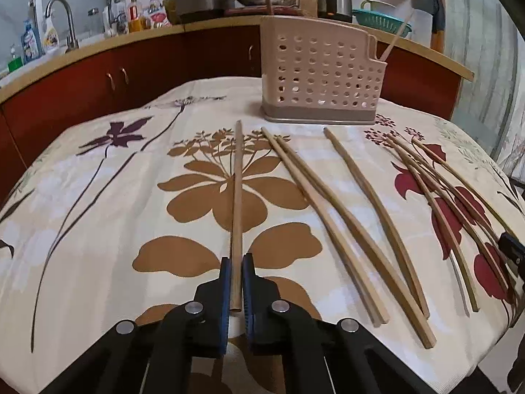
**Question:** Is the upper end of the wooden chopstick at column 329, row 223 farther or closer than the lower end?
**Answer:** Farther

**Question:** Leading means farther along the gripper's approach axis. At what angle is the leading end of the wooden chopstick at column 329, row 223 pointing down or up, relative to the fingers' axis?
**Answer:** 30 degrees up

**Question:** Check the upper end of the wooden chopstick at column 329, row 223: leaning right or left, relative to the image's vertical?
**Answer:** Left

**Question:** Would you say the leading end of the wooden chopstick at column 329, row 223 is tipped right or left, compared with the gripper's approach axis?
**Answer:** Left

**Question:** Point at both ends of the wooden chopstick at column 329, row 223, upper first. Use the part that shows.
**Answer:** column 262, row 128 and column 383, row 324

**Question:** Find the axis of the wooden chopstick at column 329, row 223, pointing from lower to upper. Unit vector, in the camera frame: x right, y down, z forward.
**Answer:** [-0.31, -0.66, 0.68]

